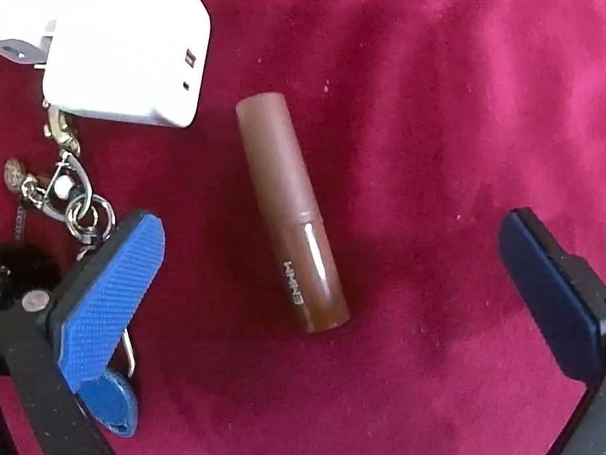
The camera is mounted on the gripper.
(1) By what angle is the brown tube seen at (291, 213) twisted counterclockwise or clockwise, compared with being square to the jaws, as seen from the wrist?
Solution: 19 degrees counterclockwise
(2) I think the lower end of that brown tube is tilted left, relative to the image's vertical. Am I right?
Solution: no
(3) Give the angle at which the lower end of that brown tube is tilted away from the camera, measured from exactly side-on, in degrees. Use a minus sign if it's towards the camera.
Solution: -2
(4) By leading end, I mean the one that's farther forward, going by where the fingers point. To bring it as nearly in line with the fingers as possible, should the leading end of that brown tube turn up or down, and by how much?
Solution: turn it 58 degrees down
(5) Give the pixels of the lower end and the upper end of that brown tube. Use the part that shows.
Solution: (326, 329) and (260, 94)
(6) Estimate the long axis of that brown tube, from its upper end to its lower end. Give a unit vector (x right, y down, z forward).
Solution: (0.27, 0.96, 0.01)
